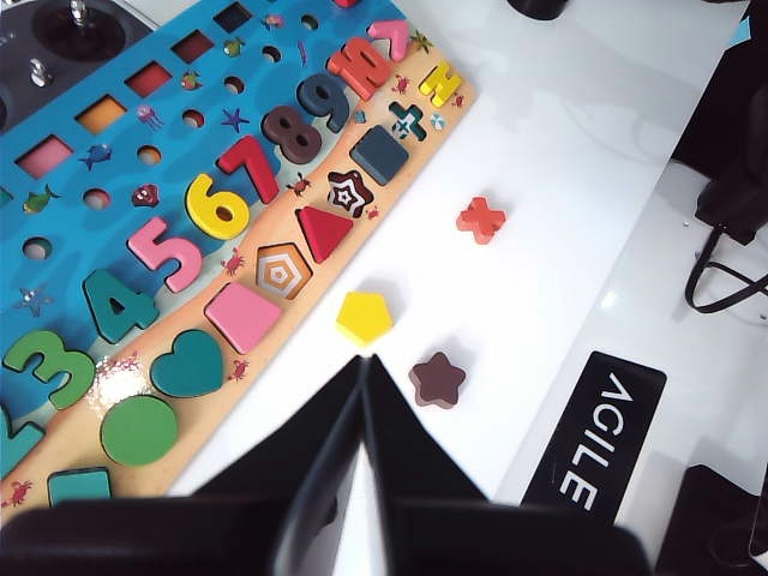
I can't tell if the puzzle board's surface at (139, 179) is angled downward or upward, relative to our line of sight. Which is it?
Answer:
Up
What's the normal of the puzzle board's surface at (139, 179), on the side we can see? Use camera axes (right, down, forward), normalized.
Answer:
x=0.43, y=-0.28, z=-0.86
